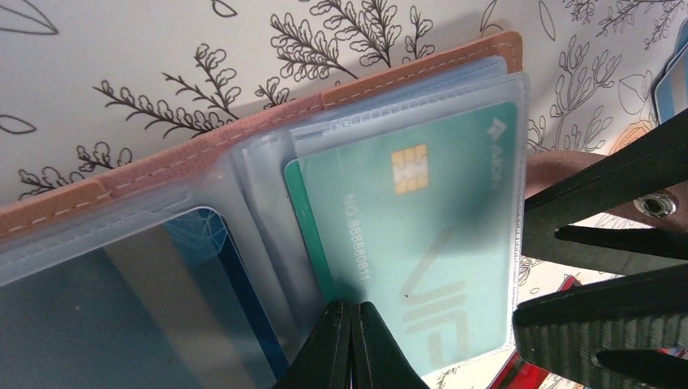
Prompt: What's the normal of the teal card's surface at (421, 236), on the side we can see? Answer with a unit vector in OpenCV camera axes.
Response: (0.25, 0.43, -0.86)

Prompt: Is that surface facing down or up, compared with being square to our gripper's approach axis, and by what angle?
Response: Down by 2 deg

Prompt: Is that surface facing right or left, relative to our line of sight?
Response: Right

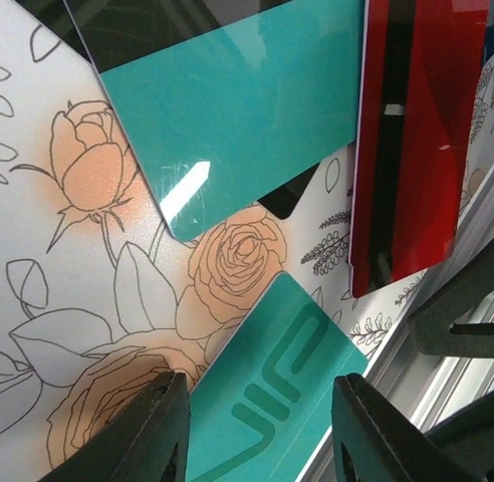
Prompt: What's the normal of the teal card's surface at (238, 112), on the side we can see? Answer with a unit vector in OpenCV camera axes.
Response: (0.57, 0.22, -0.80)

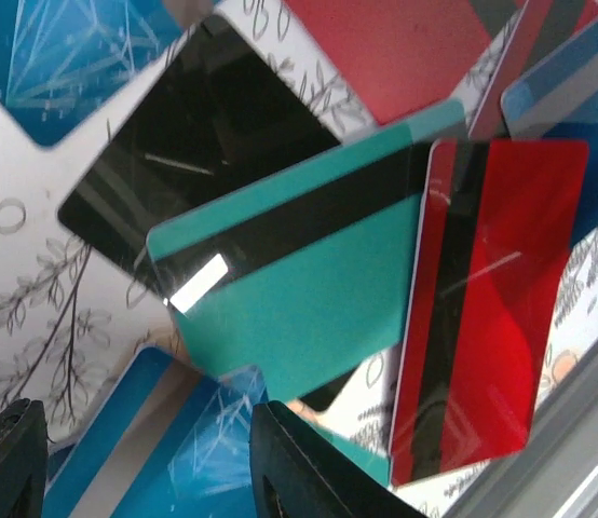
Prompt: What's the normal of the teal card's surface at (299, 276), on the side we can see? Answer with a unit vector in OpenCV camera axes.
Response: (0.55, 0.19, -0.81)

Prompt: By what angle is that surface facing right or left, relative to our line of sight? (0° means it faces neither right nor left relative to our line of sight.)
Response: Right by 34 deg

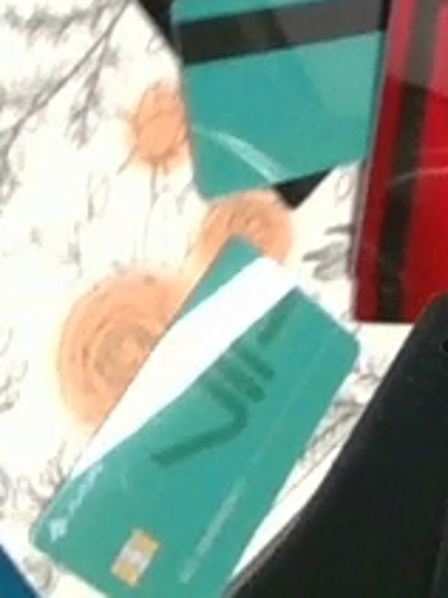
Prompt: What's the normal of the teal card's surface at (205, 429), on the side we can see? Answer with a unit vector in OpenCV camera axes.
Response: (0.50, 0.09, -0.86)

